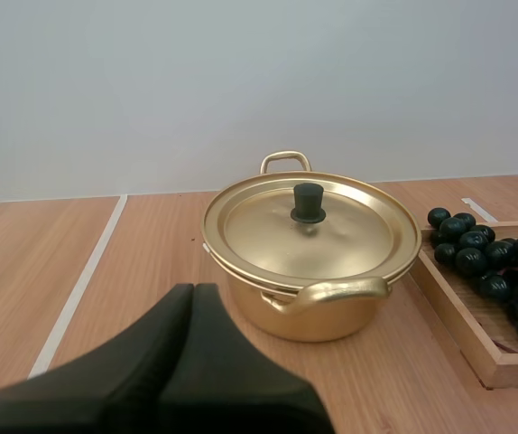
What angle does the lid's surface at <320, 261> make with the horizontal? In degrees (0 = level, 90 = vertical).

1 degree

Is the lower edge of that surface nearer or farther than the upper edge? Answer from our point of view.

nearer

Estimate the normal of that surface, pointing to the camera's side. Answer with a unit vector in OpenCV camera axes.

x=-0.01, y=-0.85, z=-0.53

